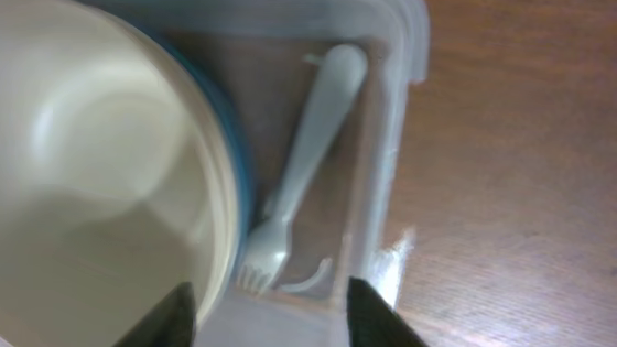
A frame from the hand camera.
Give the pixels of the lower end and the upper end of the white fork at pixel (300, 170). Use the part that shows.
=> (250, 292) and (351, 45)
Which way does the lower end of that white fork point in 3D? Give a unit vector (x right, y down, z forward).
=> (-0.37, 0.88, 0.30)
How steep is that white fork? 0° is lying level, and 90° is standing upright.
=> 0°
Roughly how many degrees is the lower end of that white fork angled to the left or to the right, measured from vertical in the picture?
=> left by 22°
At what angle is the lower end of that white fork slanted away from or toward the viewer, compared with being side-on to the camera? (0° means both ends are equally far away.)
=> away by 20°
